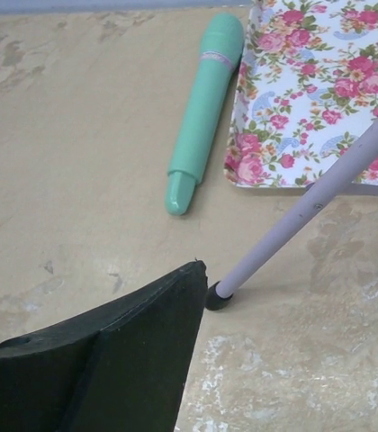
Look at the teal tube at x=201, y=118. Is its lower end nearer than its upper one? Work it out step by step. Ends: lower x=173, y=214; upper x=231, y=14
Axis, upper to lower (right, down, forward): x=-0.24, y=0.92, z=-0.32
Result: Yes
